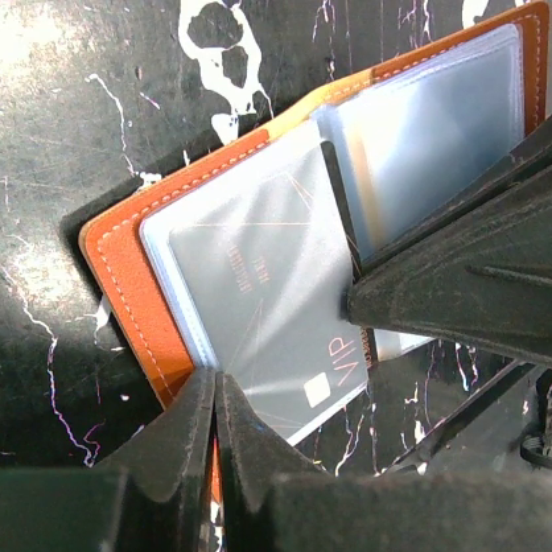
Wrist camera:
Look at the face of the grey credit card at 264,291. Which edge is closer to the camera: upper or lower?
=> upper
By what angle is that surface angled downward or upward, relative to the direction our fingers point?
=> 28° up
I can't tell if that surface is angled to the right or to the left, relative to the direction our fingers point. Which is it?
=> right
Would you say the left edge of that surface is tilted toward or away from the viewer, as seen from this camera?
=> toward
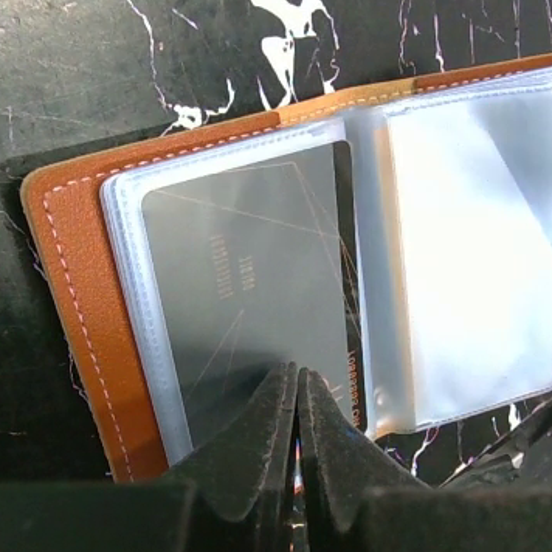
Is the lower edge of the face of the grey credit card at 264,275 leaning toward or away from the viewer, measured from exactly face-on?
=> away
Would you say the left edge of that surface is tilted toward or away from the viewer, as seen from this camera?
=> toward
